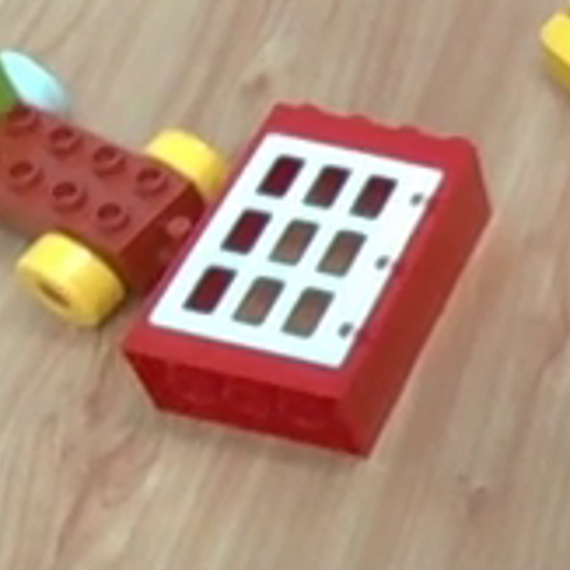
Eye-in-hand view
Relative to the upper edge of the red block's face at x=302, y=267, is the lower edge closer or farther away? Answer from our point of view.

closer

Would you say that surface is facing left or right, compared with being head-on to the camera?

left

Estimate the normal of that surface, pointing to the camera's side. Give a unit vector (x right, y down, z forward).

(-0.23, -0.59, -0.77)

